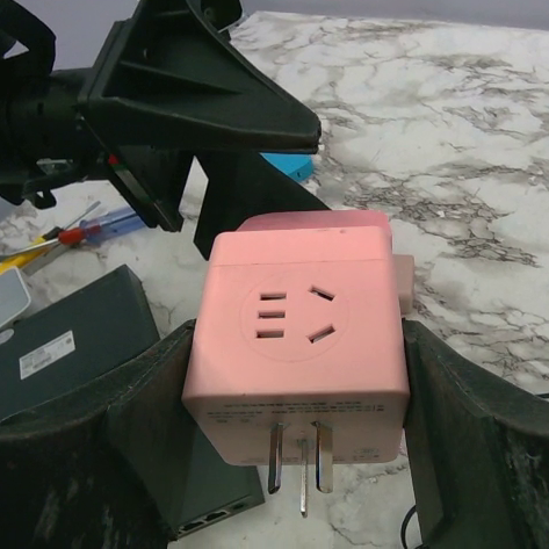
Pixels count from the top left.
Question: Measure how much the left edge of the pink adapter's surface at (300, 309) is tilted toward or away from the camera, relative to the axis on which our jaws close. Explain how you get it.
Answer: Normal (right, down, forward): [-0.14, -0.64, -0.76]
Line between the fingertips: [0.99, -0.02, -0.12]
Result: away from the camera by 2 degrees

